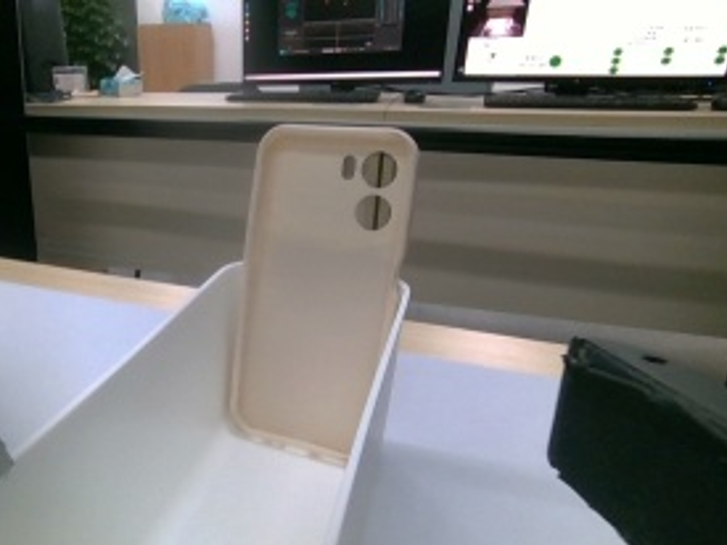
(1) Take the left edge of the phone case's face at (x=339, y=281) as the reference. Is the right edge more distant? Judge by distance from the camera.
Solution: no
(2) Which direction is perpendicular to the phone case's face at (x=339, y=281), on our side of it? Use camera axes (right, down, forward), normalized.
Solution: [-0.16, 0.06, -0.99]
